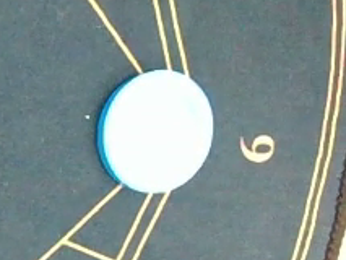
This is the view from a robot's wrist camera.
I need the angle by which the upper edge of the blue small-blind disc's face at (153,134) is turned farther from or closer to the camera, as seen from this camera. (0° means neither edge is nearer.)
Farther from the camera by 3 deg

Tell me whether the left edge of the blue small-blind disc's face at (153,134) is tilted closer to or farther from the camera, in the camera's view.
Closer to the camera

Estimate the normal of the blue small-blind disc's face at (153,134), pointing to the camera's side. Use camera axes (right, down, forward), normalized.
[0.56, -0.05, -0.83]

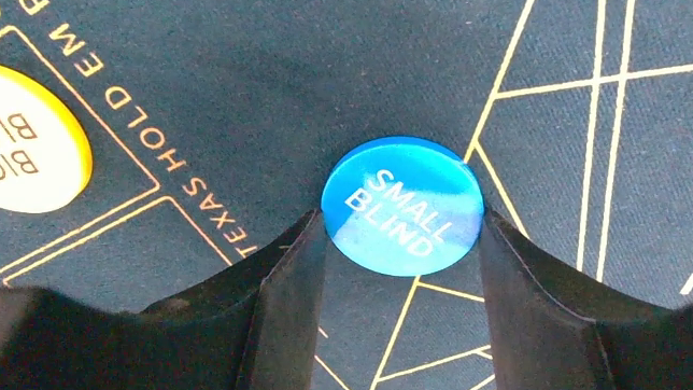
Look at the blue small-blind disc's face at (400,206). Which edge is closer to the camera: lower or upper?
The upper edge

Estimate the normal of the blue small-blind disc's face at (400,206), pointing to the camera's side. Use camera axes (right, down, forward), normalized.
[-0.17, 0.52, -0.84]

